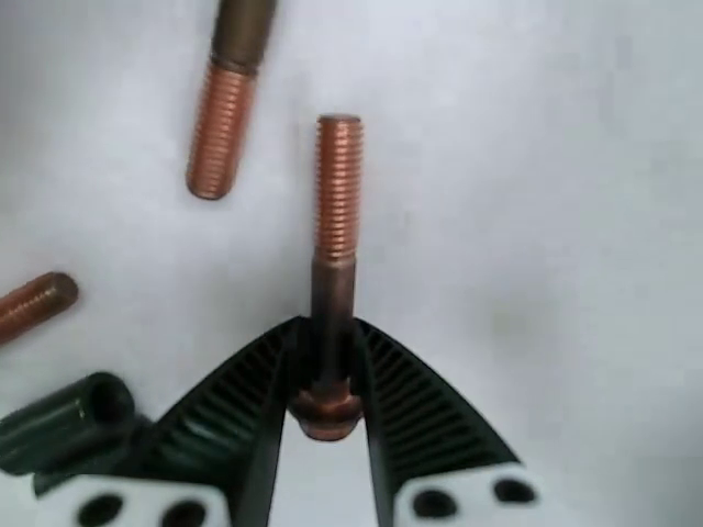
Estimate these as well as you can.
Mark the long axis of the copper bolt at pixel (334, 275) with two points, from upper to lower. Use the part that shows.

(343, 114) and (325, 439)

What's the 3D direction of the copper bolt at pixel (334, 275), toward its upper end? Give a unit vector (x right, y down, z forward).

(0.06, -0.93, -0.36)

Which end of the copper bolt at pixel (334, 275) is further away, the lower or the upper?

Lower.

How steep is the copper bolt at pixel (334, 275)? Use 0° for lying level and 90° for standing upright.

8°.

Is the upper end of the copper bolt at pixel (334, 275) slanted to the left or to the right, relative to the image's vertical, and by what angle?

Right by 3°.

